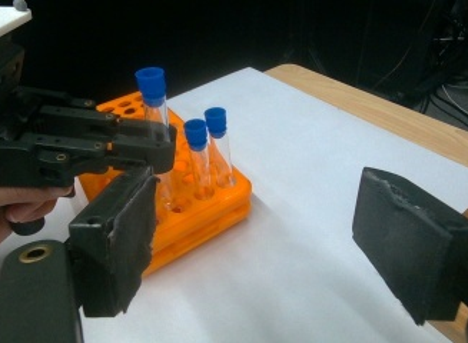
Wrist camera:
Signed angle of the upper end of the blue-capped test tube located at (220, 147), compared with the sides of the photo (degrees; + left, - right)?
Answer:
8
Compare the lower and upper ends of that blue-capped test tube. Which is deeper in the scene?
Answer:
The lower end
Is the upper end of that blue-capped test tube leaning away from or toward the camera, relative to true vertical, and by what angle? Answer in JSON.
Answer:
{"direction": "toward", "degrees": 5}
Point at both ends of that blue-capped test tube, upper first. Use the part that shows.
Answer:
(214, 107) and (225, 187)
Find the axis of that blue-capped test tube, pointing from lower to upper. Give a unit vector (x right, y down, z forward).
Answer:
x=-0.08, y=-0.69, z=-0.72
